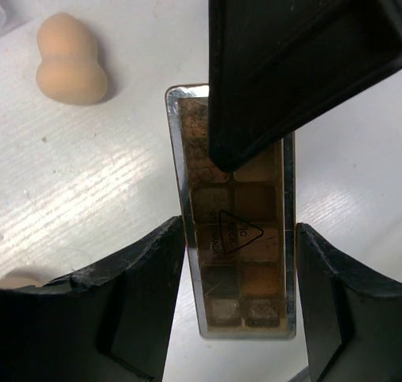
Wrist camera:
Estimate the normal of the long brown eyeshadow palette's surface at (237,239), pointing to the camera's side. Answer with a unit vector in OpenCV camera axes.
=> x=-0.19, y=0.27, z=-0.94
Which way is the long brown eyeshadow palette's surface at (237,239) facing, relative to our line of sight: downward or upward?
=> down
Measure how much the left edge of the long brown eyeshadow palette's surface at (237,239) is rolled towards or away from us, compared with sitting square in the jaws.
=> away by 2°
